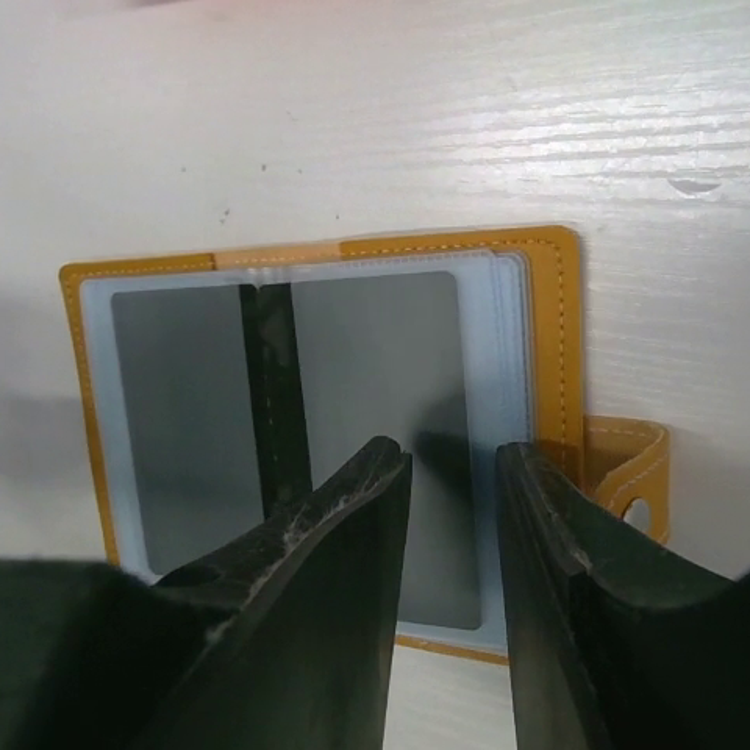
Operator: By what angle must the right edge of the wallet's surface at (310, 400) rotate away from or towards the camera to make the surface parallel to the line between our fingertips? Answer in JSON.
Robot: {"turn": "away", "degrees": 25}
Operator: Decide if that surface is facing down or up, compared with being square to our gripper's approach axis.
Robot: up
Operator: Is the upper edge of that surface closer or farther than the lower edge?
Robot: closer
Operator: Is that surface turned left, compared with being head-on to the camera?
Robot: yes
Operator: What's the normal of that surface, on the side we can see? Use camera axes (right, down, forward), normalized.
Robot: [-0.52, 0.17, -0.83]
